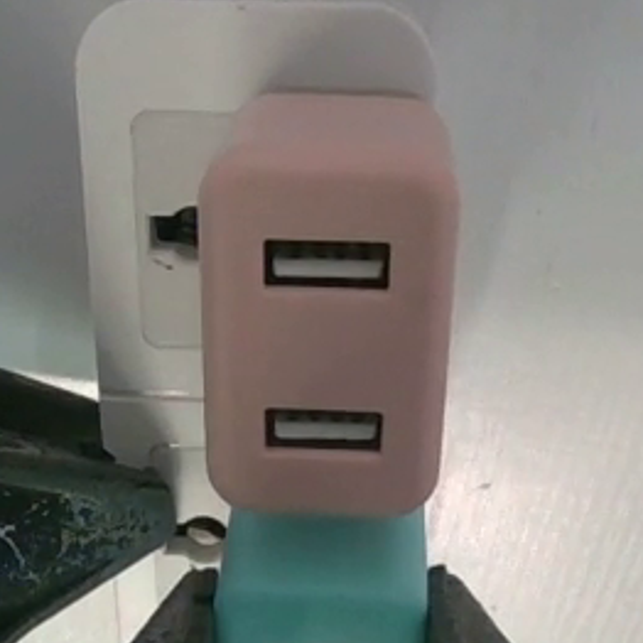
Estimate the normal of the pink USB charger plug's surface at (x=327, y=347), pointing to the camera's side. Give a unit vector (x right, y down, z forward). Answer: [-0.06, 0.30, -0.95]
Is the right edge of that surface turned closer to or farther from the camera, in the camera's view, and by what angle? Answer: Closer by 3 deg
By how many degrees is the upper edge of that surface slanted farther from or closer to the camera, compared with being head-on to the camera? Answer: Closer by 19 deg
